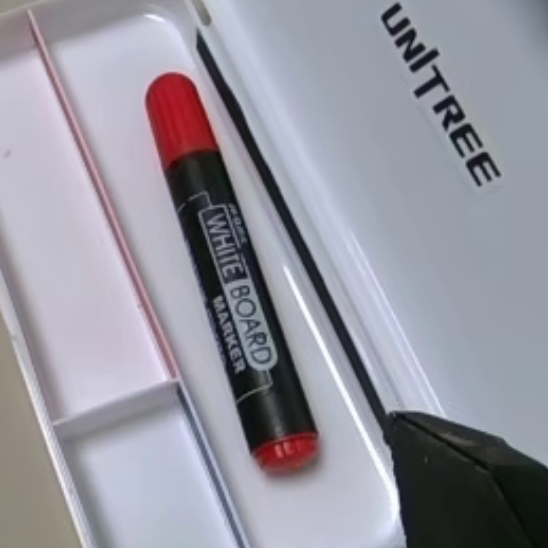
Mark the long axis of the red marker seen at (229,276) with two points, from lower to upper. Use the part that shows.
(288,472) and (167,74)
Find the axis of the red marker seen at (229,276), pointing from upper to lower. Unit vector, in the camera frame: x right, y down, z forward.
[0.29, 0.87, -0.40]
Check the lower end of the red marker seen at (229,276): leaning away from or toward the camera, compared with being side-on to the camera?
toward the camera
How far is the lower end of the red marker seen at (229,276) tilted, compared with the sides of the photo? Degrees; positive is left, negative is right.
-17
